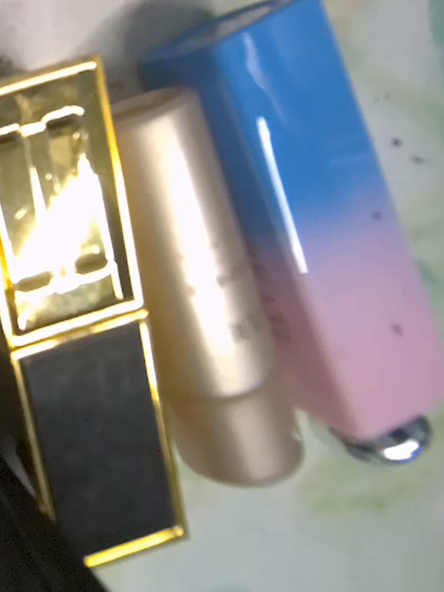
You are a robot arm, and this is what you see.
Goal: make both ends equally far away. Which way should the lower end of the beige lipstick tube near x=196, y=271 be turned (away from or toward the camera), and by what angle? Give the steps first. Ends: lower x=248, y=485; upper x=152, y=91
Axis, upper to lower (right, down, forward): x=0.14, y=0.88, z=0.46
Result: Turn it toward the camera by 27 deg.
